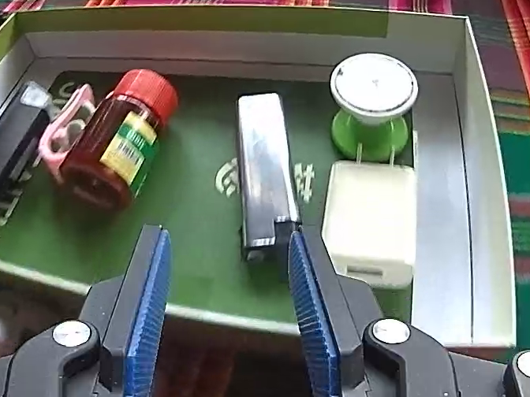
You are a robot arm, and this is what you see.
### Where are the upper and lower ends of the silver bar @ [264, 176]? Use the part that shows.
[258, 94] and [270, 259]

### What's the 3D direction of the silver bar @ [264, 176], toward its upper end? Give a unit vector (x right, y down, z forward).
[-0.06, -0.83, 0.55]

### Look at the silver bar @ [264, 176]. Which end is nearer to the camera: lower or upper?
lower

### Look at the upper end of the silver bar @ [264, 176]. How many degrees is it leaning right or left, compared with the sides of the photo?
4 degrees left

